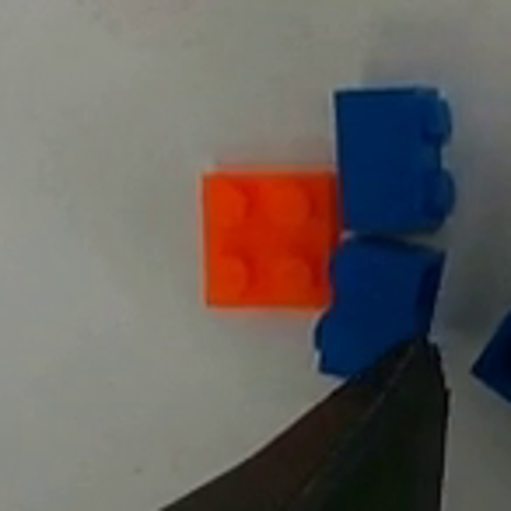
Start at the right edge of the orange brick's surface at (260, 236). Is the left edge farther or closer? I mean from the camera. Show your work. Normal (right, down, forward): [-0.44, 0.10, -0.89]
Result: farther
